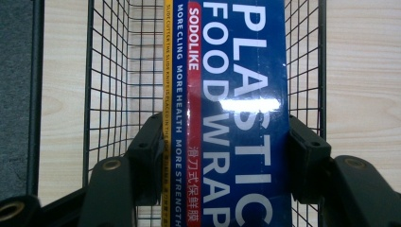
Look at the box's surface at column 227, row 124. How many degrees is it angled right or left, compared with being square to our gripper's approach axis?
right by 7°

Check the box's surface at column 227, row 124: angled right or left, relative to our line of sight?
right

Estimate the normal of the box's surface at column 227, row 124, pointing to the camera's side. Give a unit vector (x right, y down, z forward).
[0.11, -0.08, -0.99]

